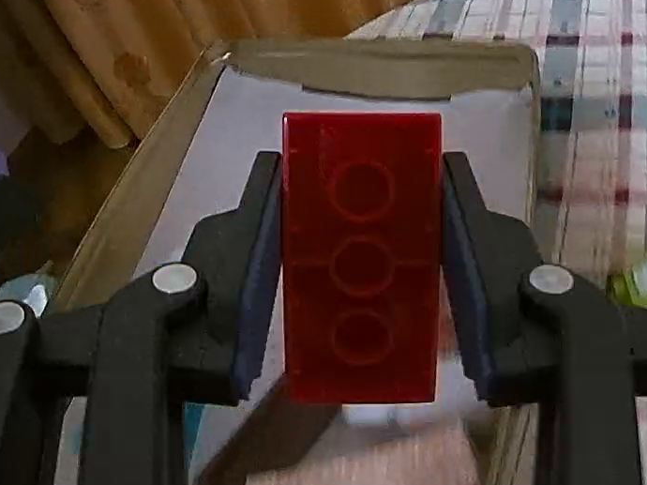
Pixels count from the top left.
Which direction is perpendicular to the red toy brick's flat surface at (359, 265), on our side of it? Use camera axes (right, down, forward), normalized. x=-0.08, y=0.17, z=-0.98
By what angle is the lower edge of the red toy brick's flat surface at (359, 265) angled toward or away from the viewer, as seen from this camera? Away from the viewer by 12 deg
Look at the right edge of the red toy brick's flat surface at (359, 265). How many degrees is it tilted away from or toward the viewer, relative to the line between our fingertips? Toward the viewer by 2 deg
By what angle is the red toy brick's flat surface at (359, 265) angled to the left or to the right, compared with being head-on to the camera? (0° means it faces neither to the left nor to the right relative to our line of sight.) To the left by 1 deg
